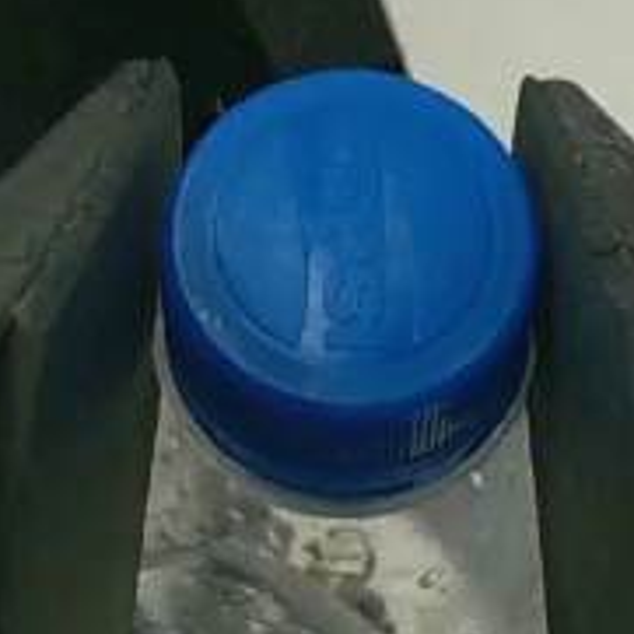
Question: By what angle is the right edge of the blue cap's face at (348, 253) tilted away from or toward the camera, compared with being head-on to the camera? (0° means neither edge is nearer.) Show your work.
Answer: Normal (right, down, forward): [-0.03, -0.41, -0.91]
Result: toward by 1°

